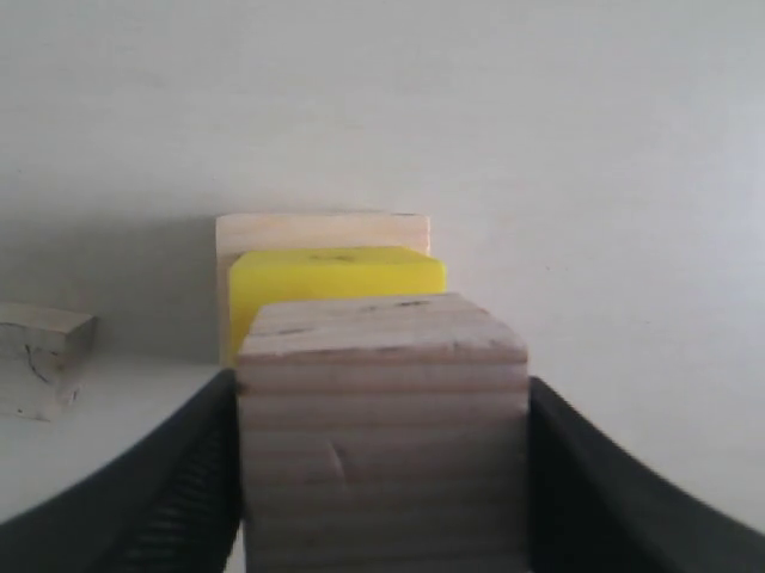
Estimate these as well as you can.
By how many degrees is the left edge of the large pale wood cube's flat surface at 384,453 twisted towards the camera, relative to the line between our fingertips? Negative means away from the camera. 7
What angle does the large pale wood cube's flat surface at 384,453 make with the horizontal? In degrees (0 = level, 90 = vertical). 2 degrees.
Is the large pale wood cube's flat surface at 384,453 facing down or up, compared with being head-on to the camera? Down.
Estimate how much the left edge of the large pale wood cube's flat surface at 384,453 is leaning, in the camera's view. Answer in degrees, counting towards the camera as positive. 8
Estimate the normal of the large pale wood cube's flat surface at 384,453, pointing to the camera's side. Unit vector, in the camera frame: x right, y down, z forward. [0.12, 0.15, -0.98]
